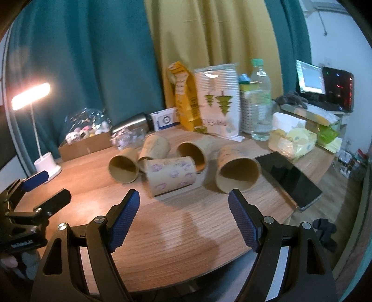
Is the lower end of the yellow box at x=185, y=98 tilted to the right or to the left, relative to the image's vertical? right
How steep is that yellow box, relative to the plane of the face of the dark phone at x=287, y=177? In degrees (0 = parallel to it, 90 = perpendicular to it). 74°
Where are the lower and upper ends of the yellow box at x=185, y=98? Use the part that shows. x=193, y=135 and x=176, y=61
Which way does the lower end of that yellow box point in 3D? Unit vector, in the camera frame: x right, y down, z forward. [0.21, 0.95, 0.22]
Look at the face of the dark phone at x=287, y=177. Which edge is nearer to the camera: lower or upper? lower
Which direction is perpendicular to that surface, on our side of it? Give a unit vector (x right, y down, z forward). [-0.18, -0.86, -0.48]
